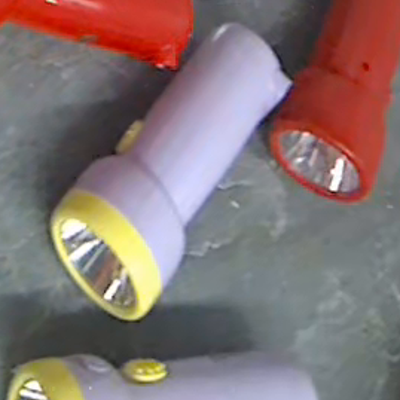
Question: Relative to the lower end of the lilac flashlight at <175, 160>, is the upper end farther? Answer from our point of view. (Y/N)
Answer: Y

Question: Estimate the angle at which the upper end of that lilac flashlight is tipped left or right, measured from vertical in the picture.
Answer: right by 35 degrees

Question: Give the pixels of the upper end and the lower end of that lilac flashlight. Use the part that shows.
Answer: <260, 37> and <84, 291>

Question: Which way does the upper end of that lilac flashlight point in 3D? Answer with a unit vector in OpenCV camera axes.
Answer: [0.52, -0.65, 0.55]

